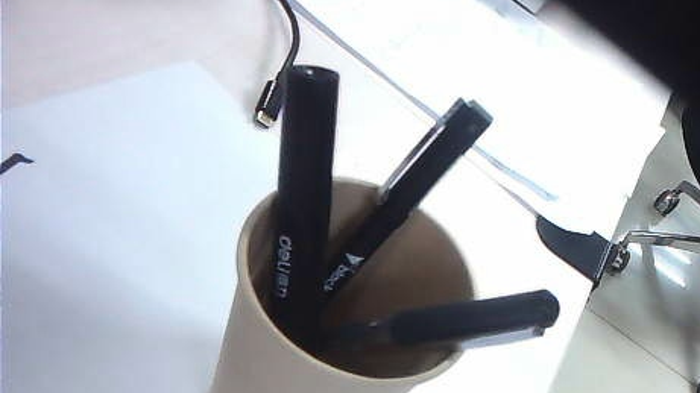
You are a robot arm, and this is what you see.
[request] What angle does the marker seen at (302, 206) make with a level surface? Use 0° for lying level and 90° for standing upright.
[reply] 62 degrees
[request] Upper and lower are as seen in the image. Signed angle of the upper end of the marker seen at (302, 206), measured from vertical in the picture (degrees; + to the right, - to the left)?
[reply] 5
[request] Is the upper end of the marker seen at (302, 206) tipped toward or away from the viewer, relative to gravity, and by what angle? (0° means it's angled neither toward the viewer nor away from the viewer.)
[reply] away from the viewer by 22 degrees
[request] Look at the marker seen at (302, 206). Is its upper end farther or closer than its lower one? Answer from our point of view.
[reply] closer
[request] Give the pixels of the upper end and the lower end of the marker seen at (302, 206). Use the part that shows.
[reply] (314, 66) and (290, 346)
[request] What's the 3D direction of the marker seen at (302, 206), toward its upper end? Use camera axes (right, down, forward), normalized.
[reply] (0.10, -0.92, -0.37)
